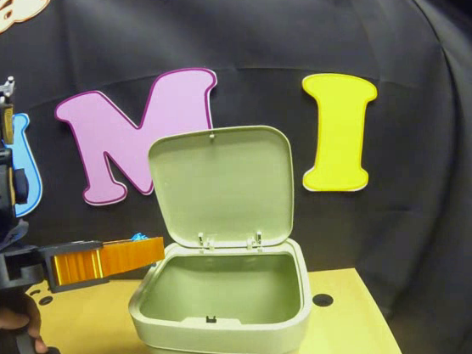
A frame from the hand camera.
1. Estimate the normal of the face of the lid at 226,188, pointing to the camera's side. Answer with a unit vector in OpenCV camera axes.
[-0.07, 0.35, -0.93]
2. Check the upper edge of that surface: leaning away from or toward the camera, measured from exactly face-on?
Toward
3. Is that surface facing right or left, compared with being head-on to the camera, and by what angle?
Left by 6°
